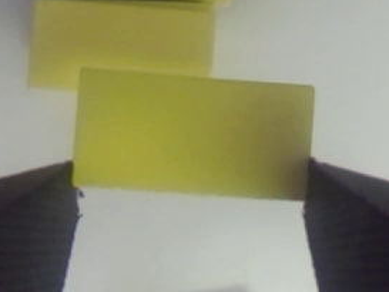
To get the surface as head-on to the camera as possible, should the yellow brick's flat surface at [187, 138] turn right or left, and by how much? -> turn it left by 2°
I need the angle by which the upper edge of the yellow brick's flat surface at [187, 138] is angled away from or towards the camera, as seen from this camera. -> towards the camera by 4°
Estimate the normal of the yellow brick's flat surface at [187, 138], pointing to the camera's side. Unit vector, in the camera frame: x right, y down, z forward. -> [0.05, 0.08, -1.00]
